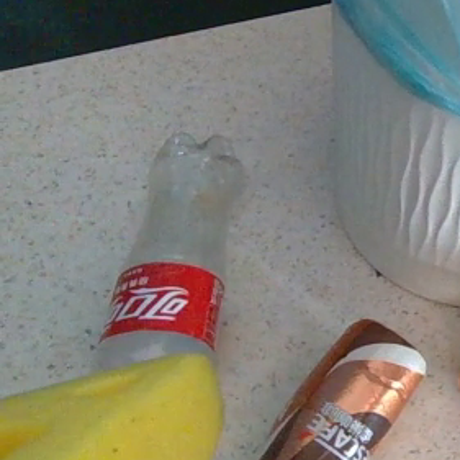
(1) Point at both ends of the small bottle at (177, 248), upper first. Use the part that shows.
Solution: (203, 132) and (149, 373)
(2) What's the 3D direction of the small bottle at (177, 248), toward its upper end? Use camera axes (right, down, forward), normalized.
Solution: x=0.10, y=-0.77, z=0.63
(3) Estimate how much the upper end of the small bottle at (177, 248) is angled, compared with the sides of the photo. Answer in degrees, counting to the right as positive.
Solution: 13
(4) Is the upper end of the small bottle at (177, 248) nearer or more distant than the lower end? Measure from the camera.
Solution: more distant
